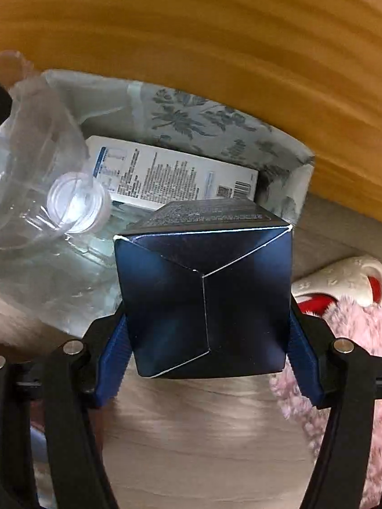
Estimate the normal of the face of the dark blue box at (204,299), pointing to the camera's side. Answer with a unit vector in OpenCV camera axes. [-0.06, 0.26, -0.96]
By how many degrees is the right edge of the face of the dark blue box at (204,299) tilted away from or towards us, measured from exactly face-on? towards us by 1 degree
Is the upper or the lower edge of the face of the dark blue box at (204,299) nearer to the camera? the upper edge
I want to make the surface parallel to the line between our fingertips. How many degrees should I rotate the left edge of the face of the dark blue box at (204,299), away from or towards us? 0 degrees
